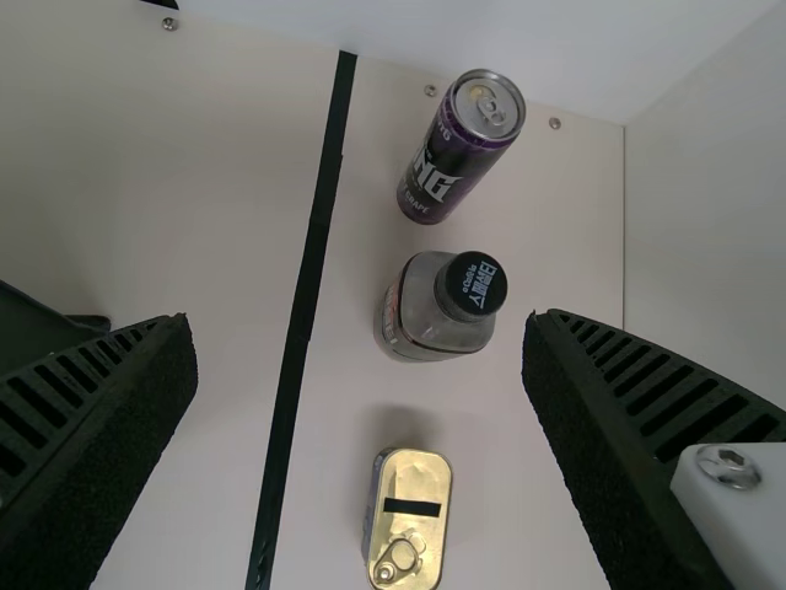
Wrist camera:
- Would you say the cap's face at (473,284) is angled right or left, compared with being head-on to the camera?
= Right.
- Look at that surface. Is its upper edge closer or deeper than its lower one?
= Deeper.
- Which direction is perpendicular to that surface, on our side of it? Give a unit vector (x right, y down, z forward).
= [0.20, -0.24, -0.95]
